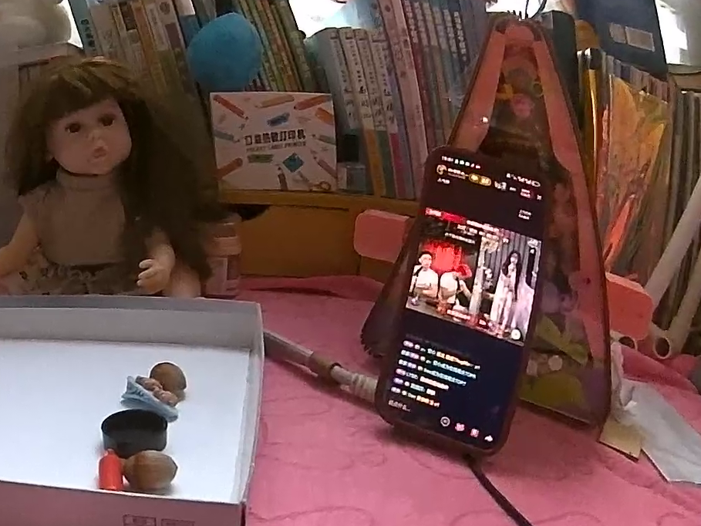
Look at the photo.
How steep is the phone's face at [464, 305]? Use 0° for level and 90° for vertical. 60°.
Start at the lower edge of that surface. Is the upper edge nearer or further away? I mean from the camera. Further away.
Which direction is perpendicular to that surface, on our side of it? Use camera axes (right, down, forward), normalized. [-0.14, -0.30, -0.94]
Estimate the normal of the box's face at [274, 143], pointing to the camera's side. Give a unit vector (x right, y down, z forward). [0.21, 0.20, -0.96]
